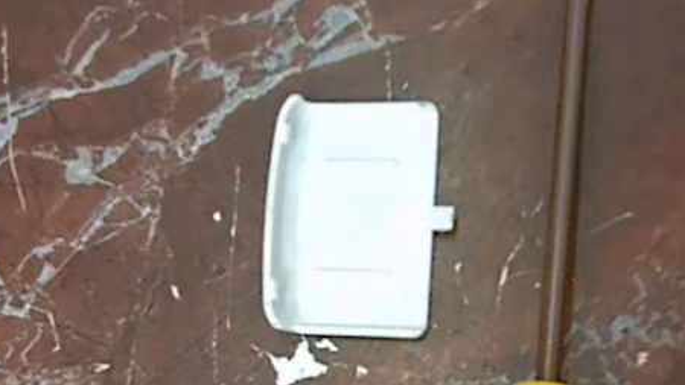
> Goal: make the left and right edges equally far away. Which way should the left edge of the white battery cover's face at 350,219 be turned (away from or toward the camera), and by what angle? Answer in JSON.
{"turn": "toward", "degrees": 8}
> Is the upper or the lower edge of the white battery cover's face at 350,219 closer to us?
Lower.
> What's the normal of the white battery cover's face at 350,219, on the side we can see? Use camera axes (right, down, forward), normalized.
x=-0.14, y=-0.28, z=-0.95
